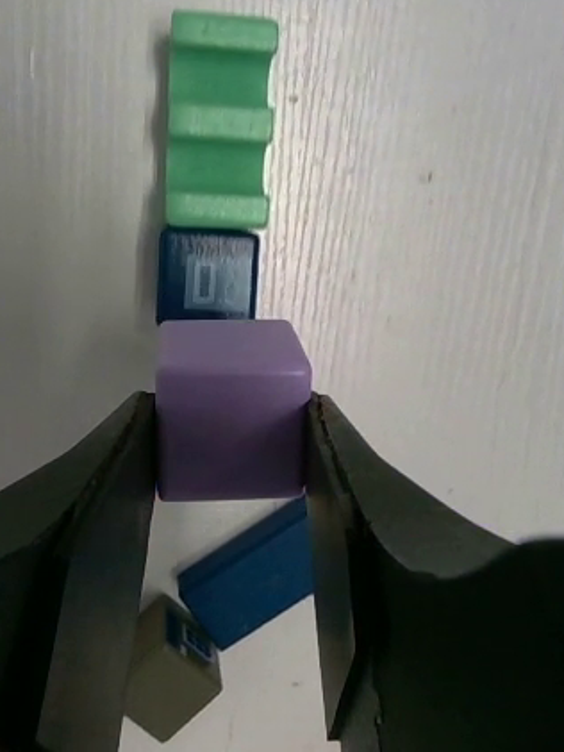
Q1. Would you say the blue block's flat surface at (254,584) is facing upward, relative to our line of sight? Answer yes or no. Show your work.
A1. Normal (right, down, forward): (0.18, 0.22, -0.96)
Result: No.

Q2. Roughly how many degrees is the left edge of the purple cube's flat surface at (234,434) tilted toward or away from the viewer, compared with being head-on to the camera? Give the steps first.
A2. Normal (right, down, forward): (0.13, 0.34, -0.93)
Result: Toward by 4 degrees.

